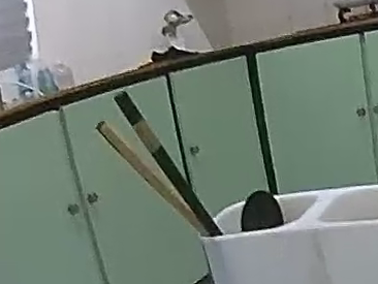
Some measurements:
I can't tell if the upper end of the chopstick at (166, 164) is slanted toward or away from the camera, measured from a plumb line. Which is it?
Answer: Toward.
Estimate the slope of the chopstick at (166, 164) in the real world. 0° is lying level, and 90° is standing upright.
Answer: 66 deg.
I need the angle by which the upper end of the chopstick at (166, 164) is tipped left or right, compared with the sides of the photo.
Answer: 34 deg left.
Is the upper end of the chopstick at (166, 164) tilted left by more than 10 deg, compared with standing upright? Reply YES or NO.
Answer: YES
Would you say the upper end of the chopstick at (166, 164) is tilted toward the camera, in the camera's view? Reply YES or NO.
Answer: YES
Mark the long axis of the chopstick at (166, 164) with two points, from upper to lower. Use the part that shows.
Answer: (118, 91) and (217, 236)
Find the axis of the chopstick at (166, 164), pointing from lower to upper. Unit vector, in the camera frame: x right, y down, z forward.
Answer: [-0.54, -0.78, -0.31]
